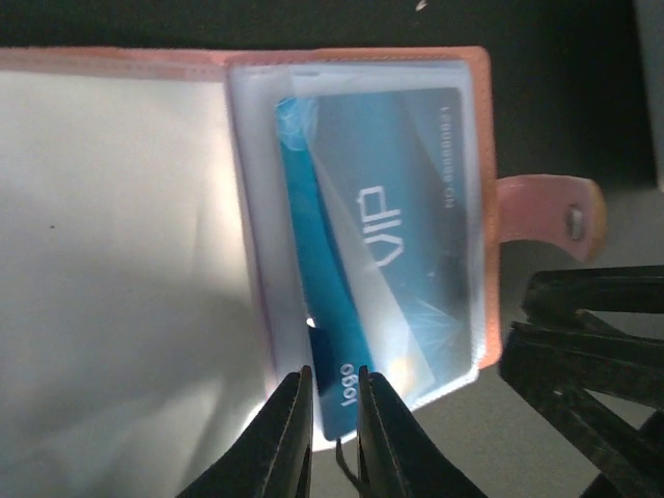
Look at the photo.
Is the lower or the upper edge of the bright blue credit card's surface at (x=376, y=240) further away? The lower edge
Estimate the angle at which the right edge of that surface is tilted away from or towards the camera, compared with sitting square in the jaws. Away from the camera by 30°
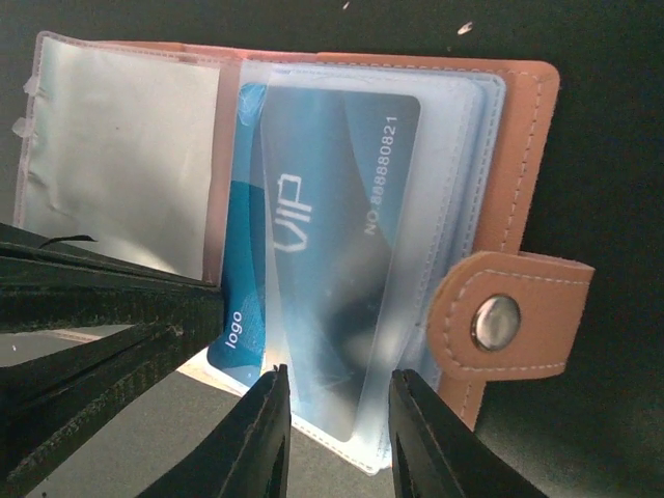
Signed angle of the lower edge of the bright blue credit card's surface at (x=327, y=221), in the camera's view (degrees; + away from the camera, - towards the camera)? 0
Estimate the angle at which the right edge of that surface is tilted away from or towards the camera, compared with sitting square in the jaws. Towards the camera by 24°
